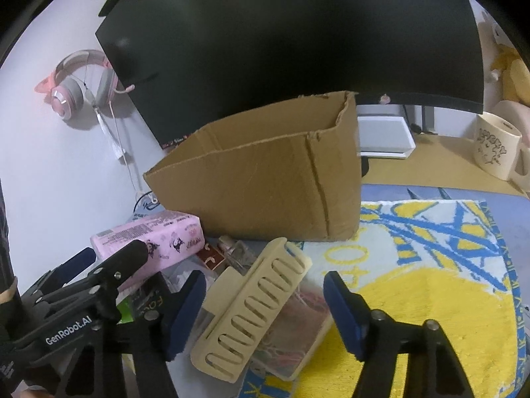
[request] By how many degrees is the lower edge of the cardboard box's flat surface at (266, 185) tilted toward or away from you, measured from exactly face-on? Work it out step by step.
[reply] Normal (right, down, forward): [-0.31, 0.67, -0.67]
Result: away by 41 deg
